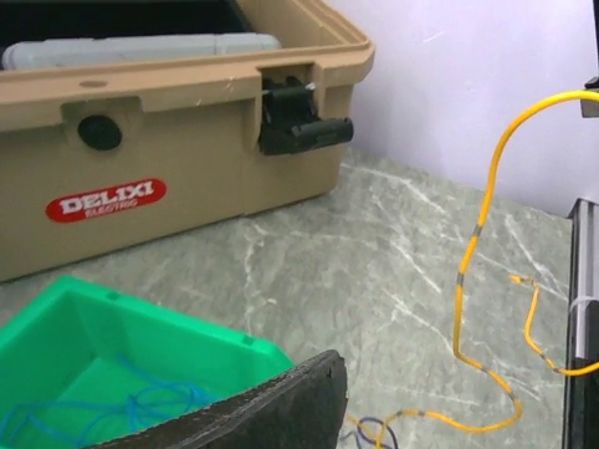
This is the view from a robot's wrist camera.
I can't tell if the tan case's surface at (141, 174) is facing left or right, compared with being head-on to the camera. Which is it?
right

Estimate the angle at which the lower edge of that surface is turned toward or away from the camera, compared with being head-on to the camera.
43° away

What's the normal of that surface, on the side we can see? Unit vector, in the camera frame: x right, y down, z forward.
(0.48, 0.68, -0.55)

